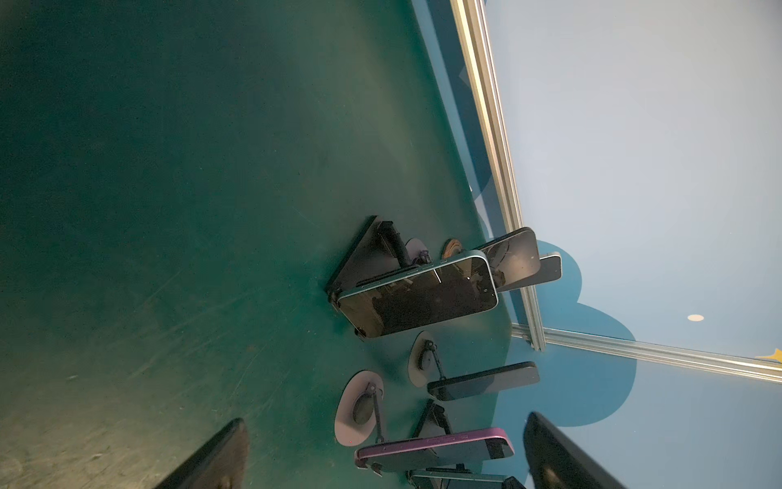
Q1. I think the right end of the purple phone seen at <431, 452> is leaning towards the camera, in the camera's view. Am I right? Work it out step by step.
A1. Ends: right <511, 442>; left <354, 462>
Axis, left to right (right, down, forward): (0.91, -0.32, -0.26)
Result: yes

